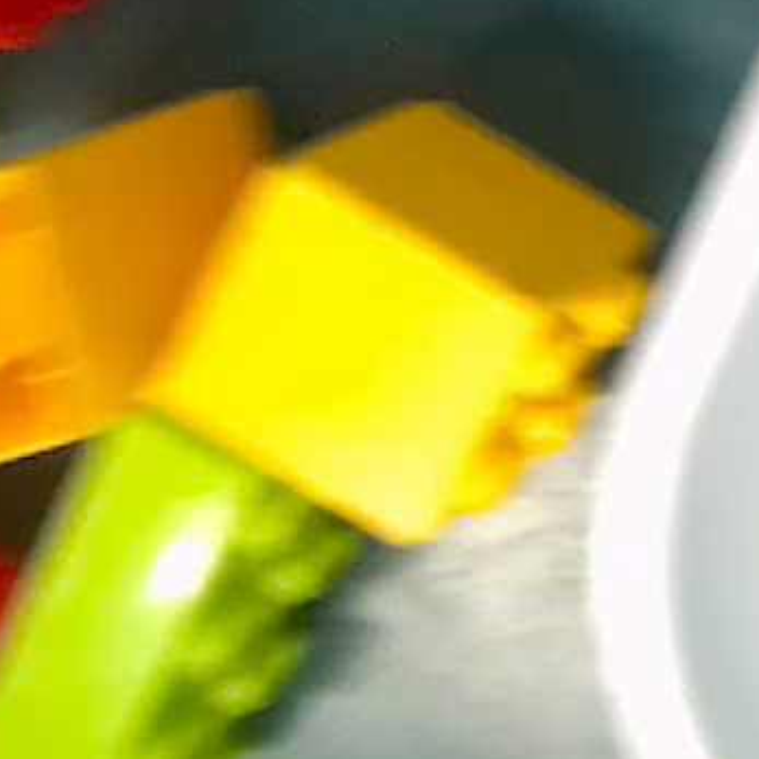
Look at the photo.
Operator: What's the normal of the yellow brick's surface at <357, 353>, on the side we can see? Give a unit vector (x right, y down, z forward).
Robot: x=-0.49, y=0.35, z=-0.80
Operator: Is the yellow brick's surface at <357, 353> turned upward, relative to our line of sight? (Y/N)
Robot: N
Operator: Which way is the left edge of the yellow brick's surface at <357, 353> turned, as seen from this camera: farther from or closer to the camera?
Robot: farther
